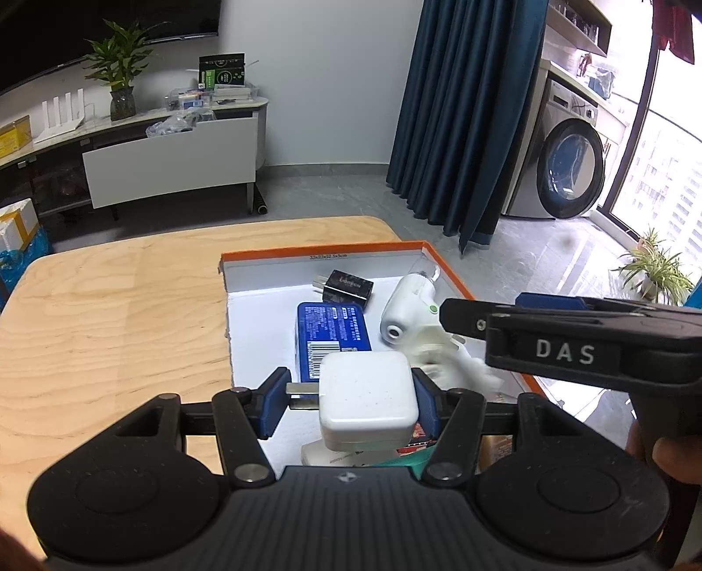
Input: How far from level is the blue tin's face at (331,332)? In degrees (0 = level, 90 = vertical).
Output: 3 degrees
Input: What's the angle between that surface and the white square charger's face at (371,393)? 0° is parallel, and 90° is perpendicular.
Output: 10 degrees
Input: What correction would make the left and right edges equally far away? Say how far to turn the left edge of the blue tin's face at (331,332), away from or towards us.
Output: turn it 5 degrees away from us
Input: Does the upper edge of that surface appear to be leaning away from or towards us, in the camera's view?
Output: away
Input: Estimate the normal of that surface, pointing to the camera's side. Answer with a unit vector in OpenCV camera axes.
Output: x=0.11, y=-0.73, z=-0.67
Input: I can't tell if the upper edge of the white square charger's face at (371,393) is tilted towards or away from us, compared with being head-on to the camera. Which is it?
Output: away
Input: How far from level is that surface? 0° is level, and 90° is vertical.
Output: 9 degrees
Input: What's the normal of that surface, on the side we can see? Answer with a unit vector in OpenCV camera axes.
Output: x=-0.03, y=-0.80, z=-0.60
